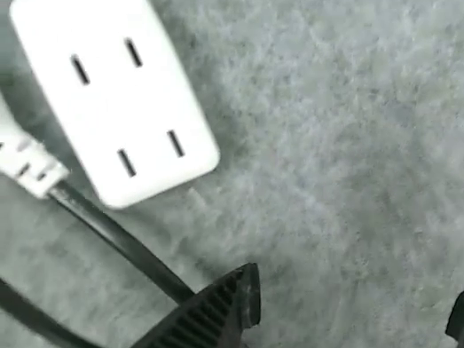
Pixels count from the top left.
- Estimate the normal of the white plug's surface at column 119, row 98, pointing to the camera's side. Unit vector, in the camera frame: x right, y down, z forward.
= [0.11, 0.04, -0.99]
